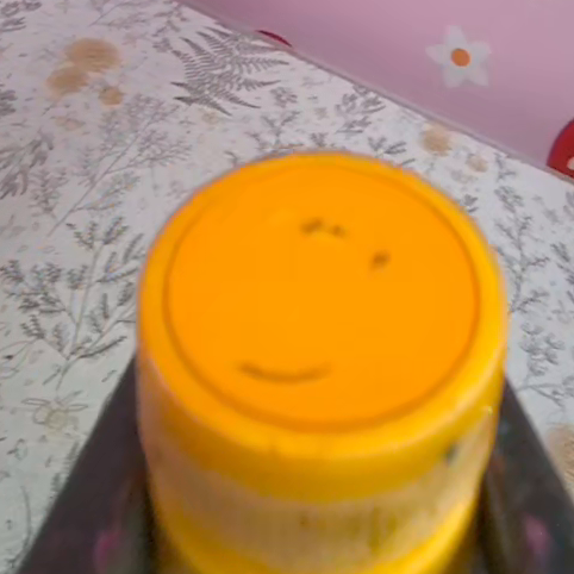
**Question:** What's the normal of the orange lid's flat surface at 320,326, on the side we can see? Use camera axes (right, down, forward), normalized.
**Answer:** x=-0.01, y=-0.61, z=-0.79

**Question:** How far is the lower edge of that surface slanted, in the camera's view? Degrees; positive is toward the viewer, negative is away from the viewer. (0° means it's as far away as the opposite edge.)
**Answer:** 36

